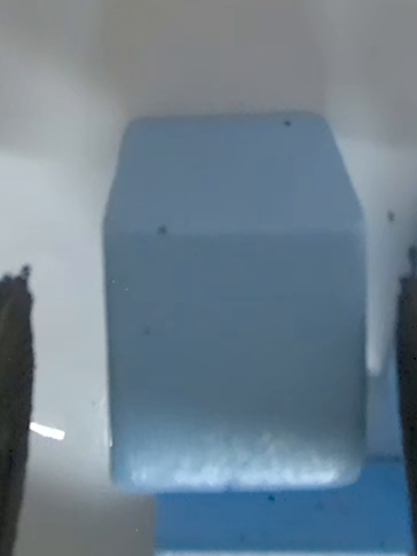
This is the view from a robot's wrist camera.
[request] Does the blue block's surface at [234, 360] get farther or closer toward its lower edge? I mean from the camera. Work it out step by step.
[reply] Normal (right, down, forward): x=0.01, y=0.50, z=-0.87
Result: Farther
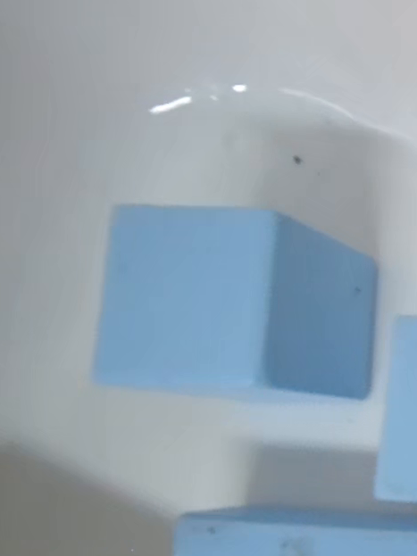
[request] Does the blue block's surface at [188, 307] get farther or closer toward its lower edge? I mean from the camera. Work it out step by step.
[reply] Normal (right, down, forward): x=-0.66, y=-0.20, z=-0.72
Result: Closer
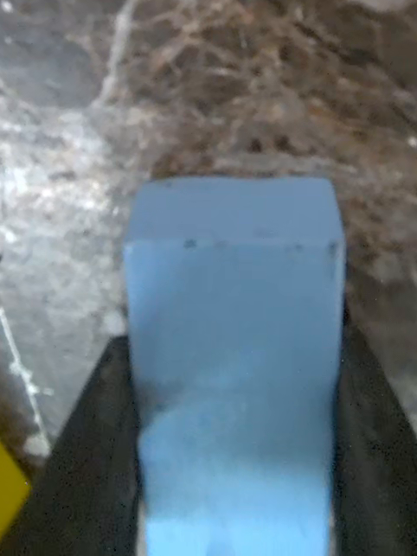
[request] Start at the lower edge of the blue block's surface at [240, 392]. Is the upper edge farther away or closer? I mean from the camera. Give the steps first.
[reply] Normal (right, down, forward): x=-0.04, y=0.62, z=-0.78
Result: Closer
